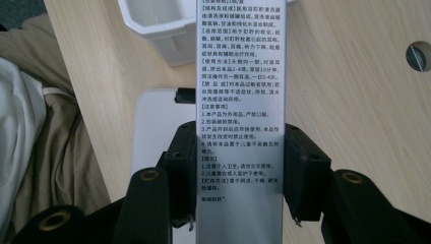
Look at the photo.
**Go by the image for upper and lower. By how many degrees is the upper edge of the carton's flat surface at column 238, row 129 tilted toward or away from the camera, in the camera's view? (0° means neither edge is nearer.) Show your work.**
Normal (right, down, forward): x=0.04, y=0.00, z=-1.00
Result: toward by 2°

